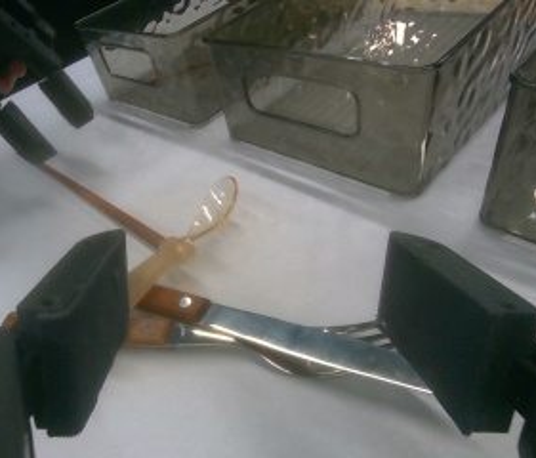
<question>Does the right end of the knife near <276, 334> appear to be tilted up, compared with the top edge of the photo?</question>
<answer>no</answer>
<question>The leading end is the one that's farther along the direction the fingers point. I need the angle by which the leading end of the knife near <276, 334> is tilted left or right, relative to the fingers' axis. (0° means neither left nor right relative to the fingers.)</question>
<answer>64° left</answer>
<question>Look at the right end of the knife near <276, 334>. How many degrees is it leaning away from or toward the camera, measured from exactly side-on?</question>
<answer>15° toward</answer>
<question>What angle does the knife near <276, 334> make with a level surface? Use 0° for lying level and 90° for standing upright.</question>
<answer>3°</answer>
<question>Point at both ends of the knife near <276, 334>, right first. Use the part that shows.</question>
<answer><432, 378> and <139, 296></answer>
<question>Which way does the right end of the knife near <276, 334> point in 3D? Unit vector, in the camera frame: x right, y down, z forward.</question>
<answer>(0.94, 0.17, -0.30)</answer>
